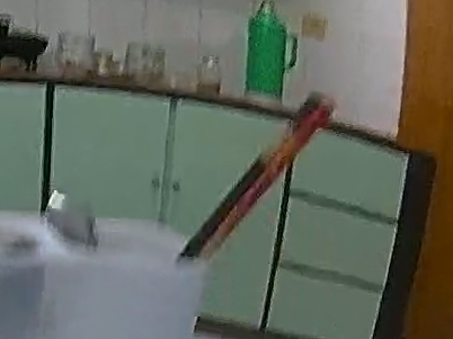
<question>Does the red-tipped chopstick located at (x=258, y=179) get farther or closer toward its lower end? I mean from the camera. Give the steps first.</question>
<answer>Ends: lower (x=186, y=262); upper (x=330, y=99)
Axis, upper to lower (right, down, forward): (-0.63, 0.76, 0.19)
Result: farther</answer>
